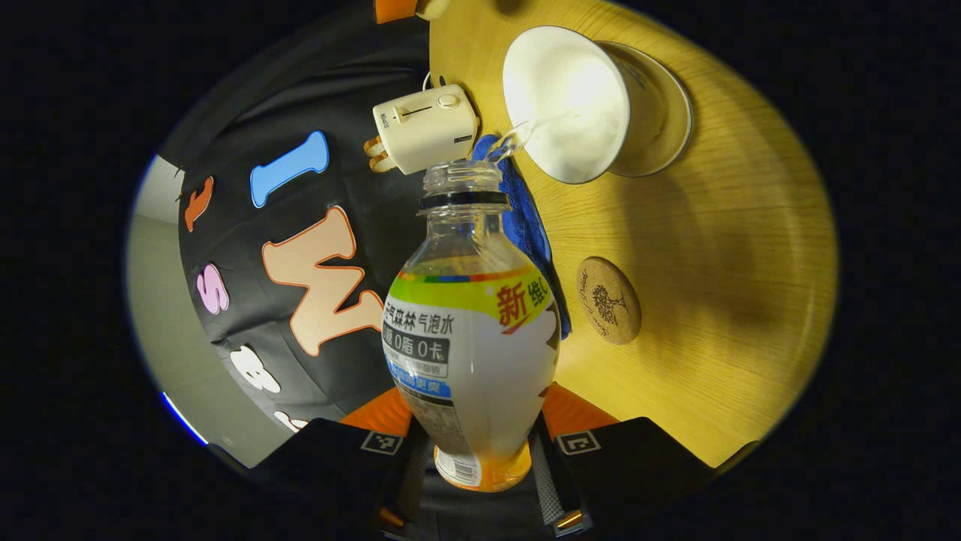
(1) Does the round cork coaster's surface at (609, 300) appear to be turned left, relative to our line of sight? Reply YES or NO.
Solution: YES
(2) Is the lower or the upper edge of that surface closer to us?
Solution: upper
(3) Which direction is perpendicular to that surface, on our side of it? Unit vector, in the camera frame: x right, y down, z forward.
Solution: (-0.93, 0.36, -0.09)
